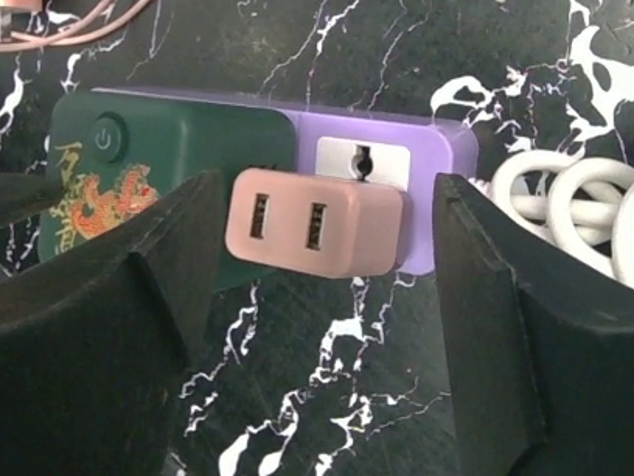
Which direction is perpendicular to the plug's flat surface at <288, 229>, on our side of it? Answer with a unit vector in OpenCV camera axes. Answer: (-0.44, 0.05, -0.90)
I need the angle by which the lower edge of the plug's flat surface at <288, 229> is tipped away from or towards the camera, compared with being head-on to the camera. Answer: 2° away
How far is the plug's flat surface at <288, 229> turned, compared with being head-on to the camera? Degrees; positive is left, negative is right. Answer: 28
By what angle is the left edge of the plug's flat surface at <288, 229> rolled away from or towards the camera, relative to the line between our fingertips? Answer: 23° away
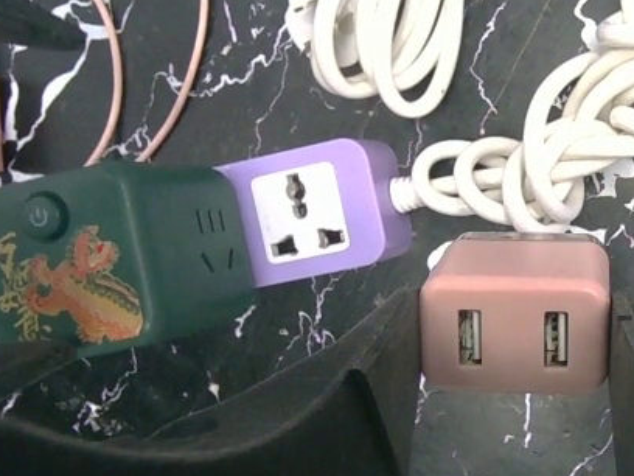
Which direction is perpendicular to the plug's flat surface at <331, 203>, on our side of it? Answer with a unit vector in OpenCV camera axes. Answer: (-0.41, 0.10, -0.90)
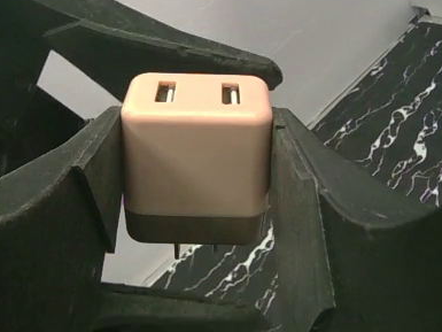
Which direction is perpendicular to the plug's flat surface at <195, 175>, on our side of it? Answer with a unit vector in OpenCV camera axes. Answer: (-0.04, 0.52, -0.85)
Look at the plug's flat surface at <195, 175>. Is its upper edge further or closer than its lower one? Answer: Closer
